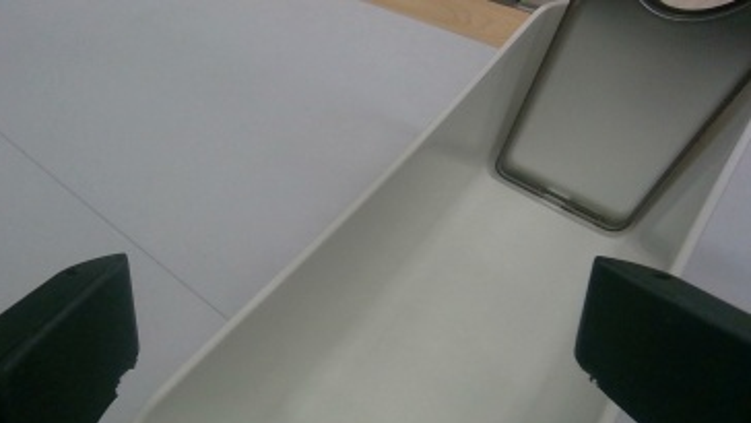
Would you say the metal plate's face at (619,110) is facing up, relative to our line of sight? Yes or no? no
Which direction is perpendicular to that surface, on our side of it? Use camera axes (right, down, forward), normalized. x=-0.56, y=0.45, z=-0.70
